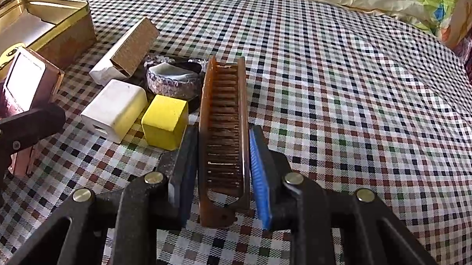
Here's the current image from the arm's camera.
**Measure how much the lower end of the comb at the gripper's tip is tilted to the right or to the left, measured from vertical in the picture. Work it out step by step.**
Ends: lower [224, 228]; upper [224, 56]
Result: 0 degrees

